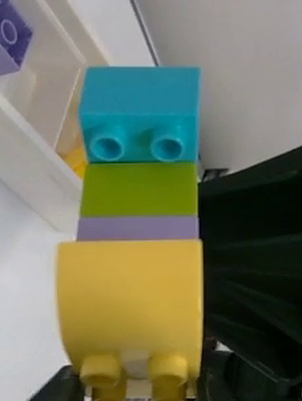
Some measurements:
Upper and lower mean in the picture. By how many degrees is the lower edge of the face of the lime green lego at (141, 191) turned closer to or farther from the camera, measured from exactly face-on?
39 deg closer to the camera

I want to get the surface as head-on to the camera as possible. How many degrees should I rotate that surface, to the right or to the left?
turn it 3 deg to the right

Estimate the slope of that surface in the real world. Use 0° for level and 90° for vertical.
67 deg

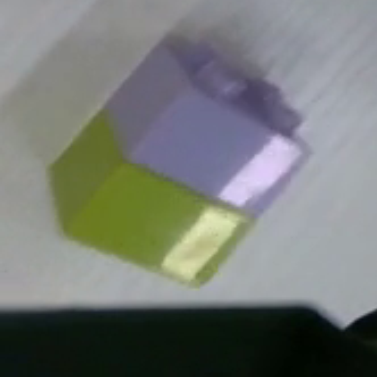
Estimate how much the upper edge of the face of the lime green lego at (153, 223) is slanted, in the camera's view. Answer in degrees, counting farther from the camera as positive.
-30

